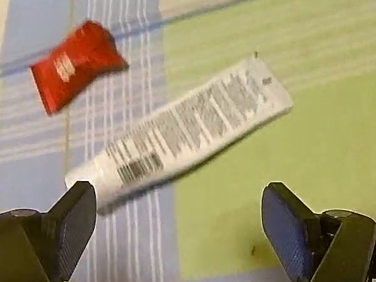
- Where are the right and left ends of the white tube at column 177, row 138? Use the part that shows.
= column 277, row 75 and column 76, row 199
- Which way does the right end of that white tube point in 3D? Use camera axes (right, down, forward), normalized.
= x=0.85, y=-0.53, z=0.02
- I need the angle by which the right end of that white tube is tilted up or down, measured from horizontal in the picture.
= up by 32 deg
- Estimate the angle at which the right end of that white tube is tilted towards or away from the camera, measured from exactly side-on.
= 0 deg
